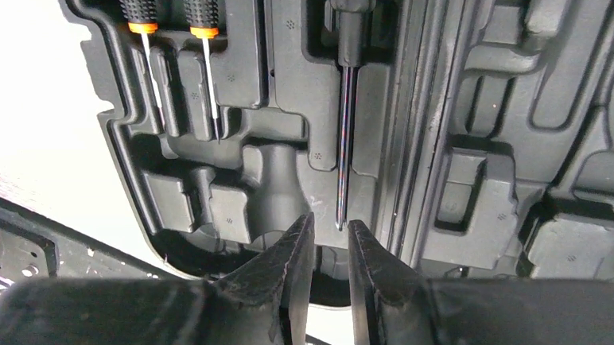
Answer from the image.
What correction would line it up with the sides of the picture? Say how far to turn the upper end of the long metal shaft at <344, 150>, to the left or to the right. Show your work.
Ends: upper <349, 66>; lower <340, 230>
Result: Turn it 3 degrees left
